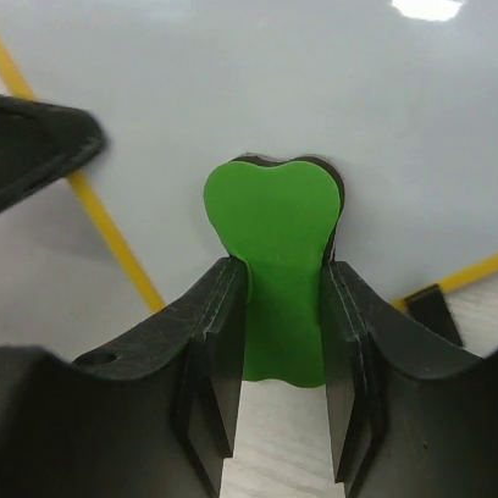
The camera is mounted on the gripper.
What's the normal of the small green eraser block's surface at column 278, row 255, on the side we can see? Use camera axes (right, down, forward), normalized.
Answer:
[-0.19, 0.27, -0.94]
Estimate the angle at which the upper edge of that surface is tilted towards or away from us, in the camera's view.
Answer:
16 degrees towards
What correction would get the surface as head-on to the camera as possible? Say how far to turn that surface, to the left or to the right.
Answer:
turn it 8 degrees right
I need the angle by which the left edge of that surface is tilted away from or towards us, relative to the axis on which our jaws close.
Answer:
7 degrees away
